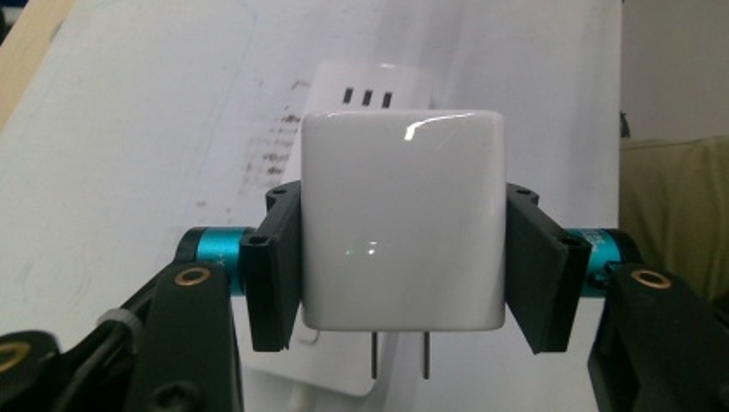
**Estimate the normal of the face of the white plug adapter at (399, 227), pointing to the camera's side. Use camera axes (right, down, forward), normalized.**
[-0.02, 0.01, -1.00]

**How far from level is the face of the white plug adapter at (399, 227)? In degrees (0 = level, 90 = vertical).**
20°

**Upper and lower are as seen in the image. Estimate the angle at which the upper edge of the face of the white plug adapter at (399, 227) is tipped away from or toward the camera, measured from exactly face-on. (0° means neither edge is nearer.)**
4° toward

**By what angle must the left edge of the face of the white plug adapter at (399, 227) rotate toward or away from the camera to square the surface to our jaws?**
turn it 1° toward the camera

